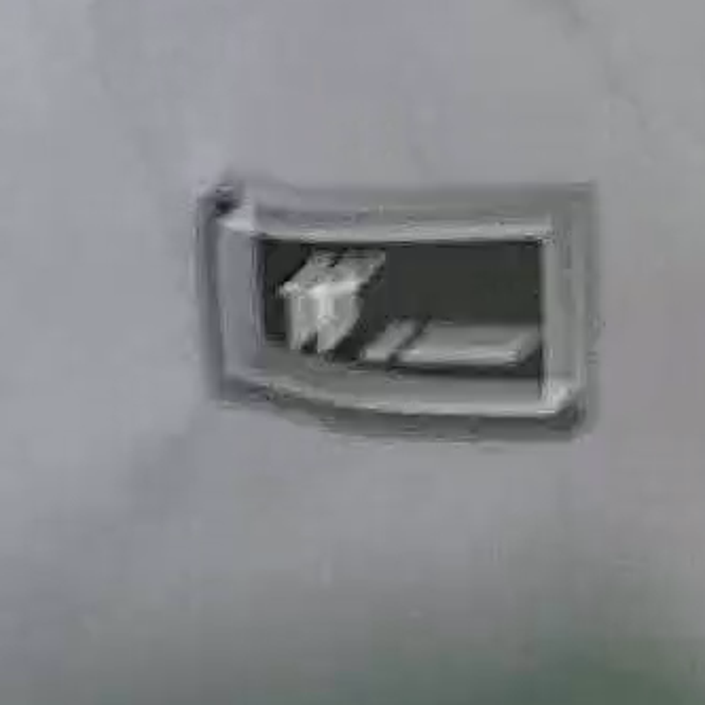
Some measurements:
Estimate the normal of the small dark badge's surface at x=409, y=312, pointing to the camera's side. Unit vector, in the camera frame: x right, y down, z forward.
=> [0.19, -0.36, -0.91]
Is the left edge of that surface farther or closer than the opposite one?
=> closer
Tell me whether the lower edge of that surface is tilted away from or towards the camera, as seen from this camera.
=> towards
